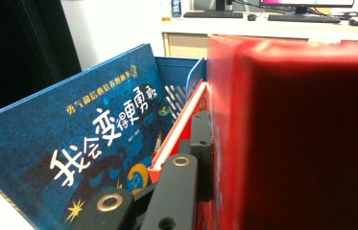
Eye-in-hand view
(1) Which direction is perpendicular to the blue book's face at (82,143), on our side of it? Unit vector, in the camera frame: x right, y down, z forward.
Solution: (0.89, 0.00, -0.45)
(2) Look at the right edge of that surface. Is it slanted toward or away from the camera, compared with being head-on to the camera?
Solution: away
